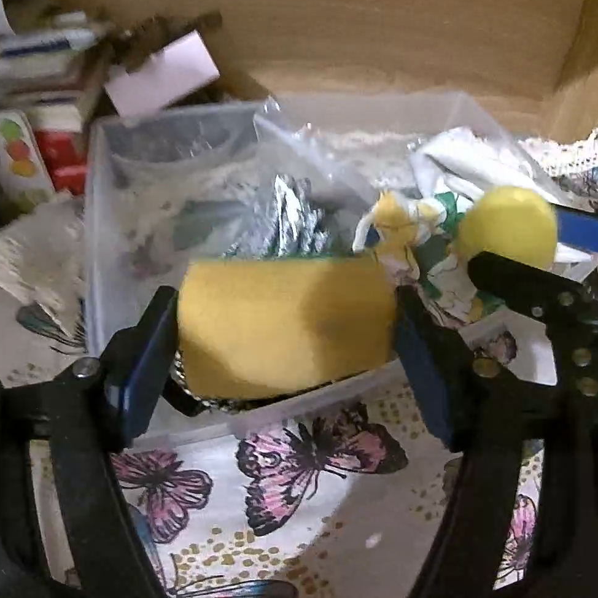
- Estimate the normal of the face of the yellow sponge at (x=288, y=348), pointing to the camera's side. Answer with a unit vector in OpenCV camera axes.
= x=0.12, y=0.23, z=-0.97
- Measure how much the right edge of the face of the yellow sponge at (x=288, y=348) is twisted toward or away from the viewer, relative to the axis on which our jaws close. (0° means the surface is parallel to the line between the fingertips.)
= away by 4°
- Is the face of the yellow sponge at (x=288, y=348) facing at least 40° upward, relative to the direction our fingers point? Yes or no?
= no
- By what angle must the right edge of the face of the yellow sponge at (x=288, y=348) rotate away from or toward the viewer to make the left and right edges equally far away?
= turn it toward the viewer by 6°
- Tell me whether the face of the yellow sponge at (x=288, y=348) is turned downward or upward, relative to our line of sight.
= down
